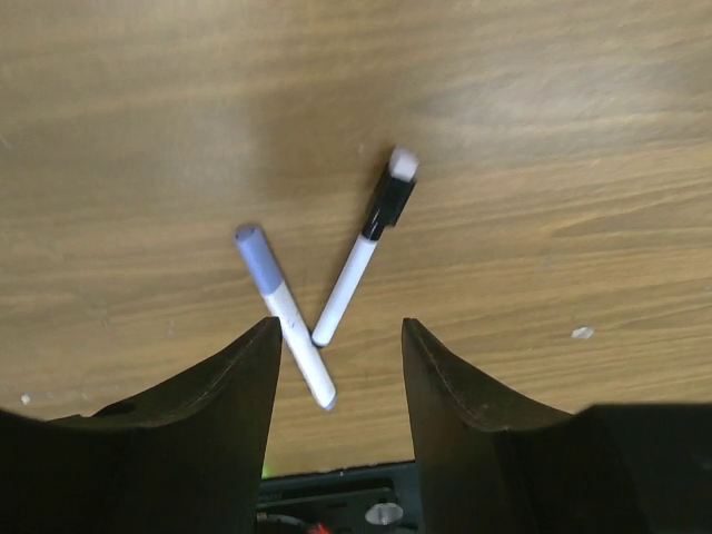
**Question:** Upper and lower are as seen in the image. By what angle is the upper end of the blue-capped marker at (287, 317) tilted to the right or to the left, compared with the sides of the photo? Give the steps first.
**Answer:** Ends: upper (242, 227); lower (333, 407)
Result: 27° left

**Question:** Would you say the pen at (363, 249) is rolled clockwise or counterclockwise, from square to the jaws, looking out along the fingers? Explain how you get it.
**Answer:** Ends: upper (411, 152); lower (317, 345)
Axis, lower to upper (right, down, forward): x=0.37, y=-0.75, z=-0.55
Fingers: x=0.00, y=-0.76, z=0.65
Result: CW

